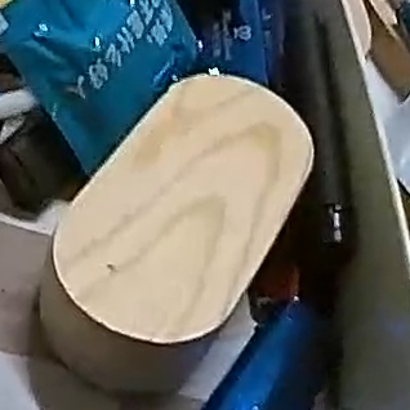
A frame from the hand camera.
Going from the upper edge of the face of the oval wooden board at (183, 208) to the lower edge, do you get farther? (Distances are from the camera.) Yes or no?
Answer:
no
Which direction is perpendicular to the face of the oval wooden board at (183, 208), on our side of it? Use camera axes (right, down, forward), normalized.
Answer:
(0.28, -0.61, -0.74)
